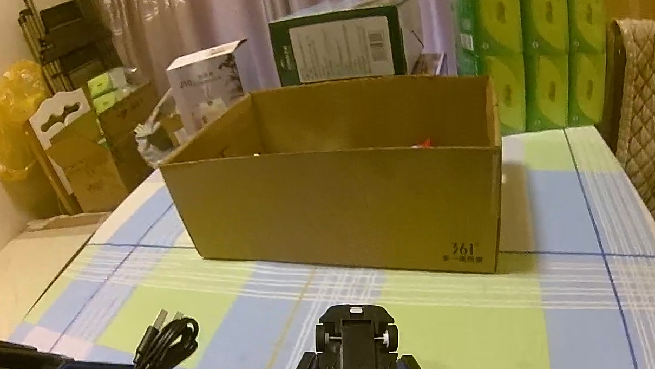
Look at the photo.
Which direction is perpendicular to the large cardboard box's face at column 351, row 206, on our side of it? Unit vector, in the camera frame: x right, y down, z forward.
[-0.29, 0.53, -0.80]

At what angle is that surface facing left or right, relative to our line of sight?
Left by 18°

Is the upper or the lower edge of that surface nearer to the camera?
The upper edge

